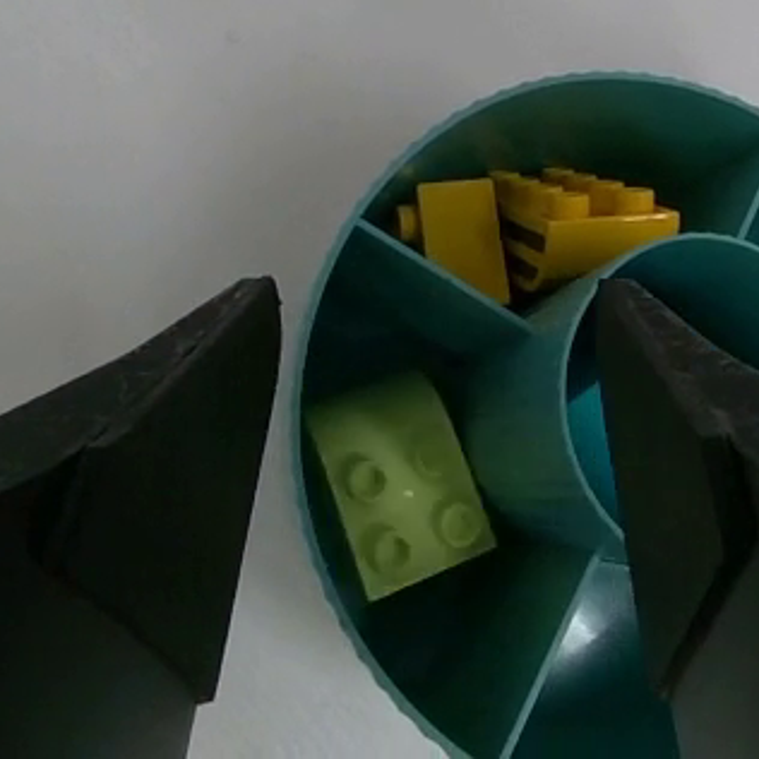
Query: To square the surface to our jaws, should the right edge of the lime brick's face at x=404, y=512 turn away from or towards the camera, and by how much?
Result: turn it 18° towards the camera
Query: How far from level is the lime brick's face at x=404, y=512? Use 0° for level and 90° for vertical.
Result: 6°
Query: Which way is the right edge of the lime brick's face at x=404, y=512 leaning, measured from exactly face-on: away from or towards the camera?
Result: away
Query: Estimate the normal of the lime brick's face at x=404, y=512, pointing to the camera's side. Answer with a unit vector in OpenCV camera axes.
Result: [0.21, -0.20, -0.96]
